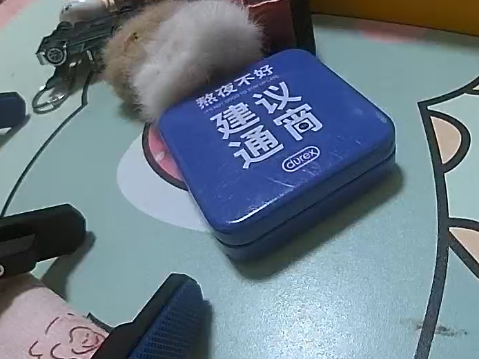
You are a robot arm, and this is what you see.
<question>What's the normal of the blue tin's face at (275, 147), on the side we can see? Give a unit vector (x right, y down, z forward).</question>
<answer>(-0.28, -0.55, -0.78)</answer>
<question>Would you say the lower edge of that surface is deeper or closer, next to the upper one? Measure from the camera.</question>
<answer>Closer</answer>
